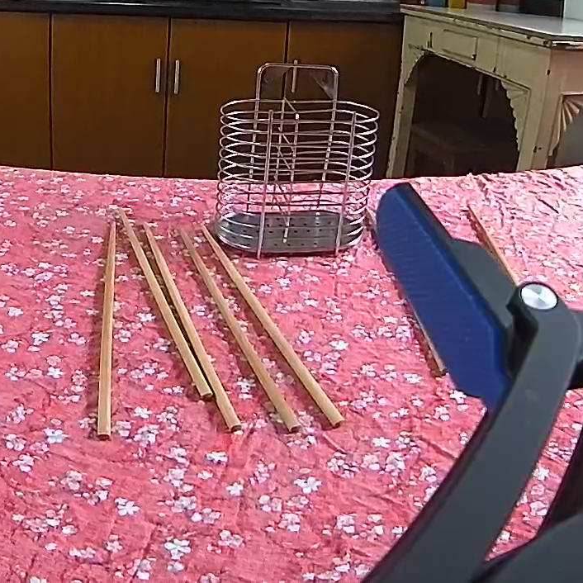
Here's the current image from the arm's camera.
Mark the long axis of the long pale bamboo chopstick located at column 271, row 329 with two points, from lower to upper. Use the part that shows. column 339, row 424 and column 205, row 230
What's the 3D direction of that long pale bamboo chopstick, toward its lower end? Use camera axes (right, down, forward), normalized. (0.45, 0.56, -0.69)
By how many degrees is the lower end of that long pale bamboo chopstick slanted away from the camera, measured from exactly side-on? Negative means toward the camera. -45
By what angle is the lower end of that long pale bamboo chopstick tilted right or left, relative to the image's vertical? 35 degrees right.
